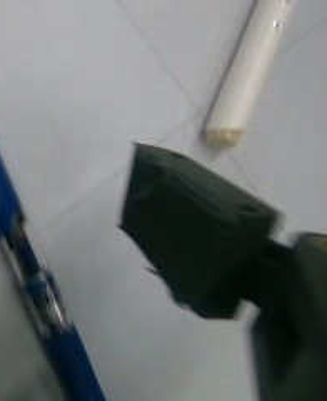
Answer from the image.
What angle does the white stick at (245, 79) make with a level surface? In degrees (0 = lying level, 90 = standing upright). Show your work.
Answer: Ends: lower (216, 146); upper (280, 0)
Axis, upper to lower (right, down, forward): x=-0.35, y=0.87, z=-0.34
Up: x=0.55, y=-0.10, z=-0.83
Result: 0 deg
